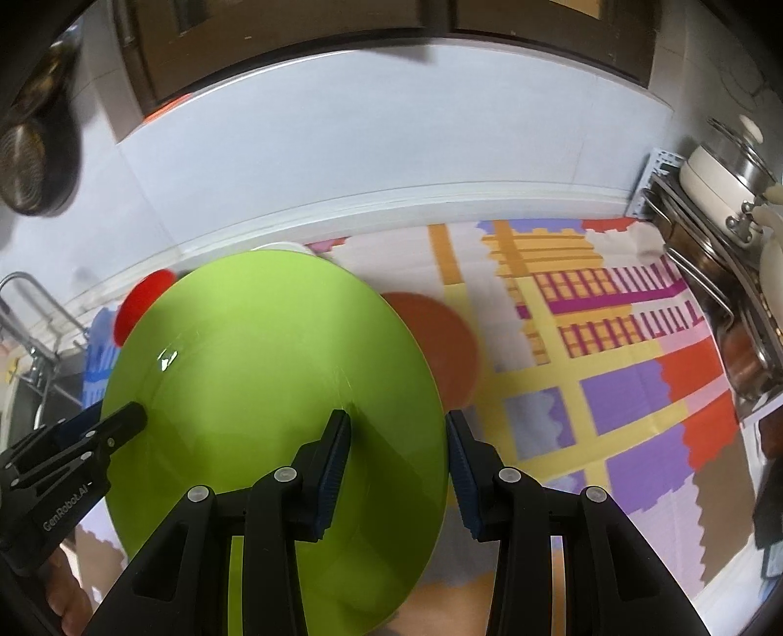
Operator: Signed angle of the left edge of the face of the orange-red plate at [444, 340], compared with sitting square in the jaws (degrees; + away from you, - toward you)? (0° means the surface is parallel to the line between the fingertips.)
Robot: 6
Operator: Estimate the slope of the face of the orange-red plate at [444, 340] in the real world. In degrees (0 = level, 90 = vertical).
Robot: 2 deg
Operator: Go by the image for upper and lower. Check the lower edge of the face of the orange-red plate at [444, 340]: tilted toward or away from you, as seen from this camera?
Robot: Toward
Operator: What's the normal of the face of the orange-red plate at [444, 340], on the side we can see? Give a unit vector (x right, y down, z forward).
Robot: [-0.11, -0.55, -0.83]
